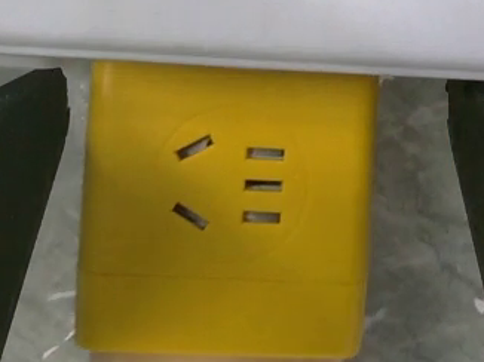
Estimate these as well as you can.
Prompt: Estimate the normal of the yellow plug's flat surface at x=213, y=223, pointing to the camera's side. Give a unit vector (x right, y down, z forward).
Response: [0.01, 0.28, -0.96]

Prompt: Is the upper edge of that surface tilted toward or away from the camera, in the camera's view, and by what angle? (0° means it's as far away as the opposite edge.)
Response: 20 degrees toward

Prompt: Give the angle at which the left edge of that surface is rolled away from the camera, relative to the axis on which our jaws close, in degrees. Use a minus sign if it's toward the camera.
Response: -4

